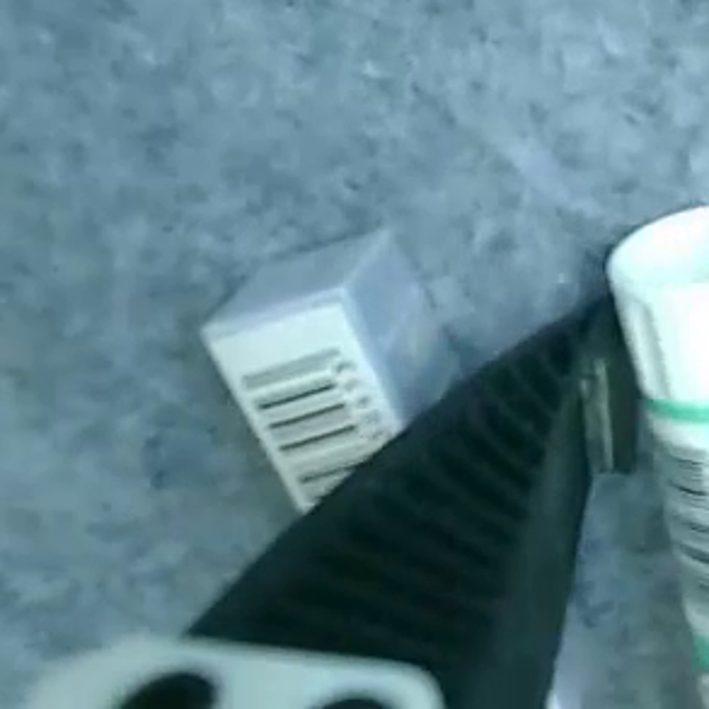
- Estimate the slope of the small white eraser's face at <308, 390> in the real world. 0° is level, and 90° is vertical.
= 4 degrees
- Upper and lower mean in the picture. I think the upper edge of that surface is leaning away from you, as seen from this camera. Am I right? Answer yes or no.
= no
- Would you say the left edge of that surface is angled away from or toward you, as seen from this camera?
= away
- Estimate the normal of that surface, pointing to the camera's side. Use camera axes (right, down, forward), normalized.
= (-0.34, 0.52, -0.78)
